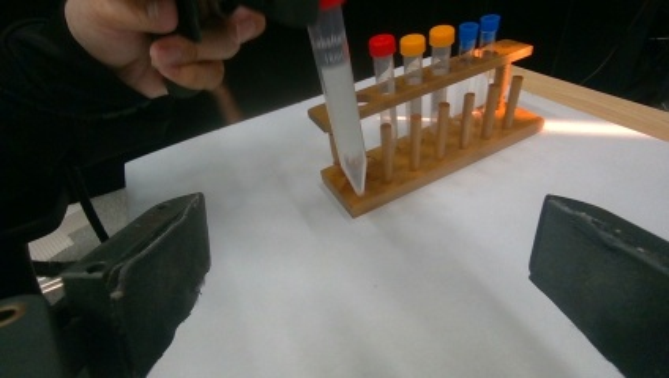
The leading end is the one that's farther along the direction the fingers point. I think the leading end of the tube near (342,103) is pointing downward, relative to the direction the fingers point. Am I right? yep
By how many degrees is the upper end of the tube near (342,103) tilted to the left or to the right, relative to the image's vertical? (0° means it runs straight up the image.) 12 deg to the left
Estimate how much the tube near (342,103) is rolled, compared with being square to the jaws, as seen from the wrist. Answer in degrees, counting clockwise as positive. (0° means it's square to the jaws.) -13
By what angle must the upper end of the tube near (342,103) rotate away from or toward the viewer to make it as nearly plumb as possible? turn it 5 deg toward the viewer
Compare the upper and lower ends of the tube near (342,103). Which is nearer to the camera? the upper end
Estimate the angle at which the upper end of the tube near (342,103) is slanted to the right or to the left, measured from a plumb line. 4 deg to the left
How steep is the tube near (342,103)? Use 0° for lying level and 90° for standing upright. 84 deg
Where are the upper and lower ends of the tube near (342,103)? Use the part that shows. (321,0) and (361,194)
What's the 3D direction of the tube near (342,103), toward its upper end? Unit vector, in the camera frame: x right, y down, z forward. x=-0.21, y=-0.80, z=-0.56
